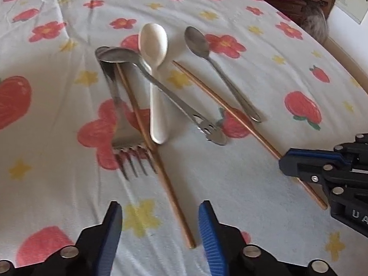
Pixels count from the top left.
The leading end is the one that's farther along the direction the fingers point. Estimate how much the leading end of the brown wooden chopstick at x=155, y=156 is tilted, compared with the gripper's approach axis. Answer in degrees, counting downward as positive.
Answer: -45
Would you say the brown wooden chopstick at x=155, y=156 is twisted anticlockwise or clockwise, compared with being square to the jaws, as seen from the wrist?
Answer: anticlockwise
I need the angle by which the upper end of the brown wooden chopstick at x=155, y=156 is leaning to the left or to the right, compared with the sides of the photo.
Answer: left by 22°
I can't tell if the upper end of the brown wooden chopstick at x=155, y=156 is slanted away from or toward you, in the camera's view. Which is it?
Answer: away
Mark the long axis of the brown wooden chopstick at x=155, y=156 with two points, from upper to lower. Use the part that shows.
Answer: x=118, y=63 and x=193, y=248
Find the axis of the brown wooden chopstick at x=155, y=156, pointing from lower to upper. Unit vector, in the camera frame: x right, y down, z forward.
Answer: (-0.39, -0.79, 0.46)
